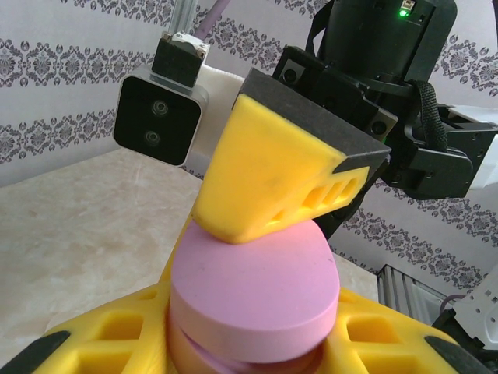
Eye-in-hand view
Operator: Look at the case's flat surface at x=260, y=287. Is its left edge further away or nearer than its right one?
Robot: nearer
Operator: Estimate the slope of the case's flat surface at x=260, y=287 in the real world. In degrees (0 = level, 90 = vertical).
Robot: 15 degrees
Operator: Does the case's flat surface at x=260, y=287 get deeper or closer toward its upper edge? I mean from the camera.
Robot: deeper
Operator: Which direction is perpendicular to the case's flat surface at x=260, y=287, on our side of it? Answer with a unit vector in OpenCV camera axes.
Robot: (0.11, -0.89, -0.44)
